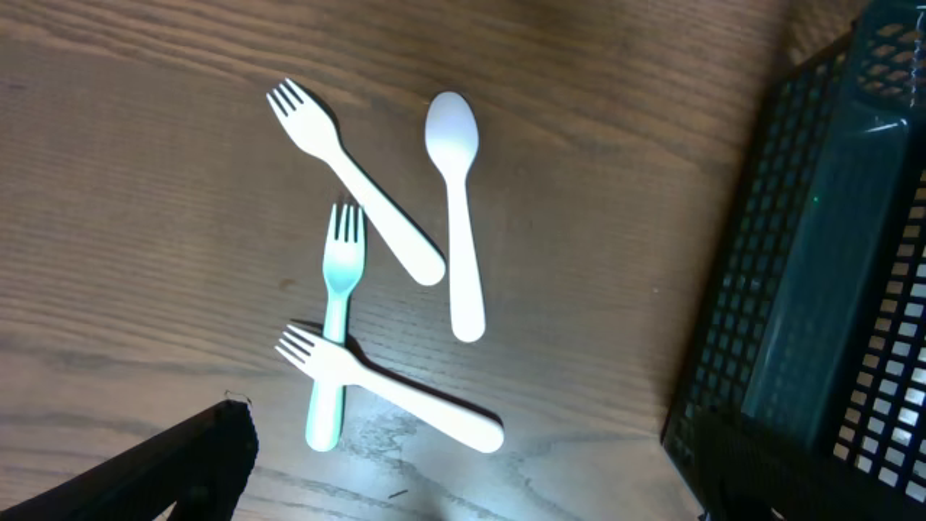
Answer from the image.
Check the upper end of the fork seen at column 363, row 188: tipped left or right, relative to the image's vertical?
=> left
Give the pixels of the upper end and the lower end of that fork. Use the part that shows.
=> column 277, row 85 and column 439, row 280
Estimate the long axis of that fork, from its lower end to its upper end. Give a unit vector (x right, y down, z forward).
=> (-0.63, -0.77, -0.07)
